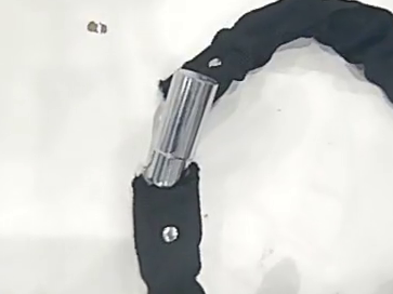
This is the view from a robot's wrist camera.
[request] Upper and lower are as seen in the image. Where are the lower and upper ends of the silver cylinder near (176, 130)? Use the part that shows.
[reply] (157, 186) and (195, 72)
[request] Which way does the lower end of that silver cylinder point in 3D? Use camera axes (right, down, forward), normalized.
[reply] (-0.32, 0.94, 0.10)
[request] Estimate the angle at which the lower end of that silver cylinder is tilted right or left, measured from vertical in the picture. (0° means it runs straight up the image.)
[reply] 18° left
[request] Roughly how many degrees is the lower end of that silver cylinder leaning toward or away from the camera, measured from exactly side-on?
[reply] 5° away
